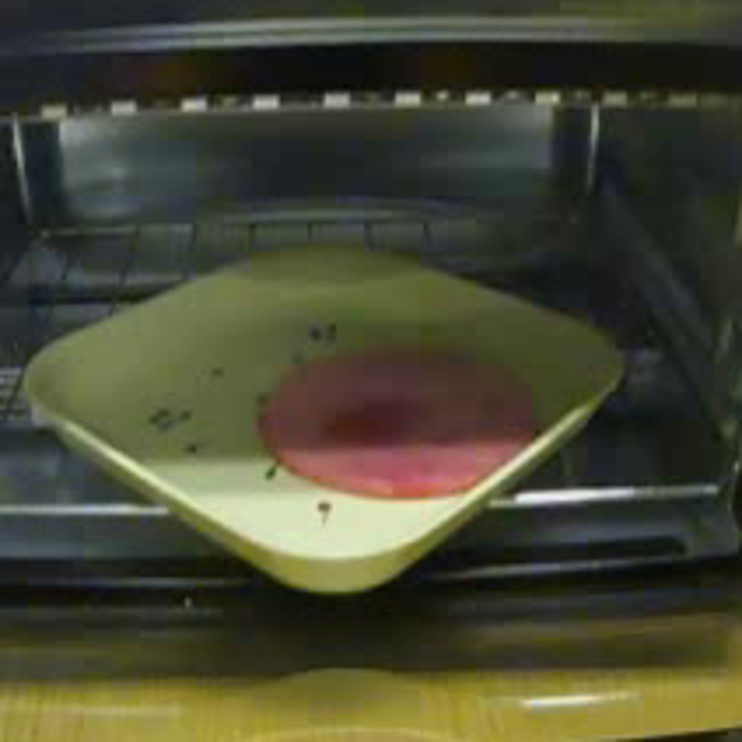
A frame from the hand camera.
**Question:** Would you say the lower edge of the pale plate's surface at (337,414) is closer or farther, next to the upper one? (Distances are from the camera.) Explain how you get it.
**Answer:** Normal (right, down, forward): [-0.01, -0.82, -0.58]
Result: Closer.

